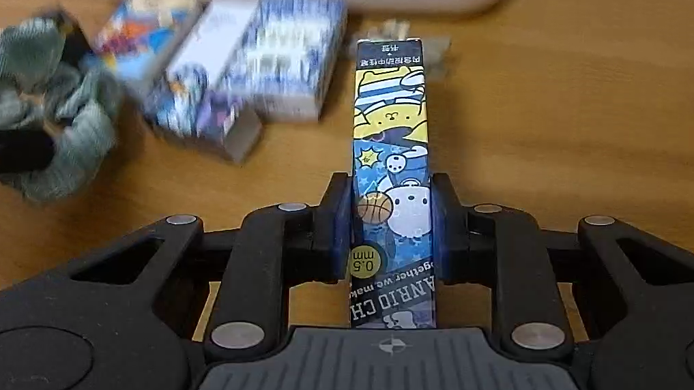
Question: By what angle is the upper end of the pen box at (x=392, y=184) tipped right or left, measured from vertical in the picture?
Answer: Left by 1°.

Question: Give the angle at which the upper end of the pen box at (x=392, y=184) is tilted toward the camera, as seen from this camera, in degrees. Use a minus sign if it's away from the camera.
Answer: -30

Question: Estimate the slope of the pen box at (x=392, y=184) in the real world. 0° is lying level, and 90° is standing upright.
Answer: 4°.

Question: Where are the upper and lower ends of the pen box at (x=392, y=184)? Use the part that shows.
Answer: (x=389, y=37) and (x=395, y=329)

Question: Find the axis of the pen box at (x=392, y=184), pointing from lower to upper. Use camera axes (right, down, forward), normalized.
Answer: (0.03, -0.90, 0.44)

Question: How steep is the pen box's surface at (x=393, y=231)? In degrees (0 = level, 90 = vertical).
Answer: 6°.

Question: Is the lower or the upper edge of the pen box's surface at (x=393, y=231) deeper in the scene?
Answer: Upper.

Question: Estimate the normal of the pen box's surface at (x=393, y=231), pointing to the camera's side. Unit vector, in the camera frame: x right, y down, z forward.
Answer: (-0.18, -0.42, -0.89)

